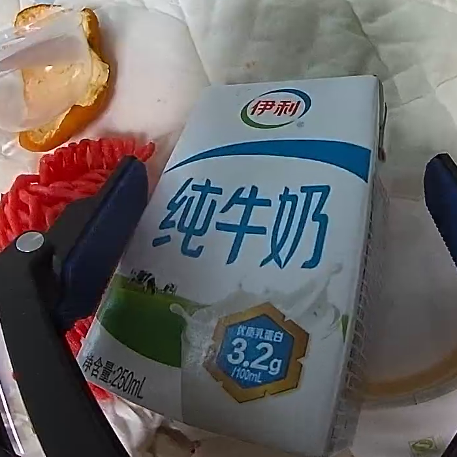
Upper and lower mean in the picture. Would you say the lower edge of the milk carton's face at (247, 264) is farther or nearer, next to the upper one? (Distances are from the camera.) nearer
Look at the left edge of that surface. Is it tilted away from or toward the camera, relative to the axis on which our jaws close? away from the camera
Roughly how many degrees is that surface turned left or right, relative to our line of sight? left by 21°
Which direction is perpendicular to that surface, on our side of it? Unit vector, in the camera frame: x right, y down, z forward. (-0.36, -0.42, -0.83)
